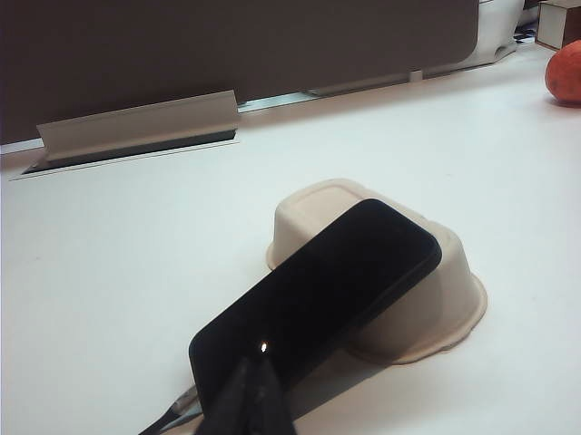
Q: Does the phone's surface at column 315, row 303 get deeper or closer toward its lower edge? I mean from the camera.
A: Closer.
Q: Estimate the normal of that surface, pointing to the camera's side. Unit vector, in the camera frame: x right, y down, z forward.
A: (-0.44, -0.64, -0.63)
